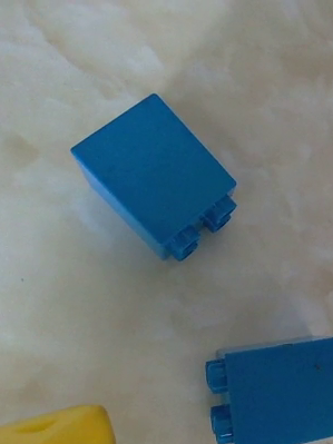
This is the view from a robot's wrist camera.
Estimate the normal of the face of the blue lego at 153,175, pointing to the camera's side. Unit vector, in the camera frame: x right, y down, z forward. (-0.01, -0.23, -0.97)
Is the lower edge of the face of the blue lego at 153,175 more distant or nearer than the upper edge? Nearer
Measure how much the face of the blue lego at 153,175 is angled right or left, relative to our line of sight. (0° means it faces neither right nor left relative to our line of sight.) 2° left
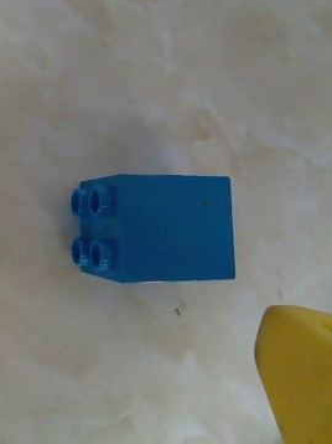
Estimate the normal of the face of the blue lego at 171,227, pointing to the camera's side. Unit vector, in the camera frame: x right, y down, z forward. (0.51, 0.00, -0.86)
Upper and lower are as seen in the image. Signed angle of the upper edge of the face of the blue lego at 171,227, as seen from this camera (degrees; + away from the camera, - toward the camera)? -1
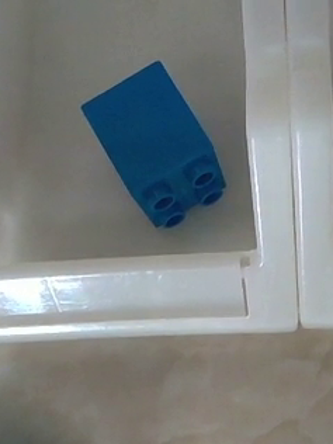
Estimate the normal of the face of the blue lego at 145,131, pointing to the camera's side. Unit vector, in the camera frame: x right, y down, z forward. (-0.26, -0.30, -0.92)
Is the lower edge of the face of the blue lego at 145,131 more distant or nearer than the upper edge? Nearer
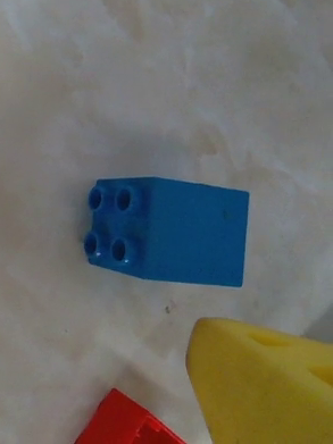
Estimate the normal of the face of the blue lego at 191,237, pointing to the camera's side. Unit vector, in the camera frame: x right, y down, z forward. (0.64, 0.06, -0.77)
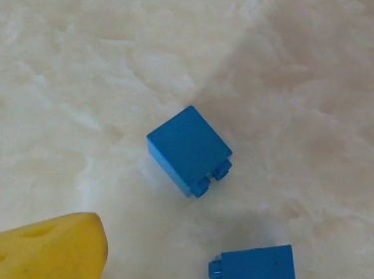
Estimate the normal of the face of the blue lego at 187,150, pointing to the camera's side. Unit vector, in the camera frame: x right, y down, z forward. (0.04, -0.30, -0.95)
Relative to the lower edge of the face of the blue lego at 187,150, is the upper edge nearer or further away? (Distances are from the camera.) Further away
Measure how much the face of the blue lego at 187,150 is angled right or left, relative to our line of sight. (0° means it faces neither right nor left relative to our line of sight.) 2° right
